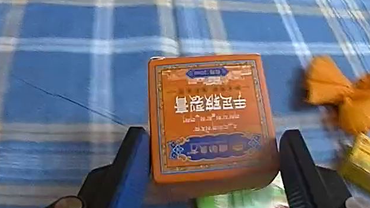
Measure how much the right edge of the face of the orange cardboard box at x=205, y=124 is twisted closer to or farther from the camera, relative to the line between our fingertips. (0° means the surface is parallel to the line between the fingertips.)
Farther by 4°
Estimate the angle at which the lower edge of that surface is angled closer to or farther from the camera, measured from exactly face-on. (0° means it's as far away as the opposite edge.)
Closer by 20°
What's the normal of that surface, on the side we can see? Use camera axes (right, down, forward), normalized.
[0.00, -0.39, -0.92]
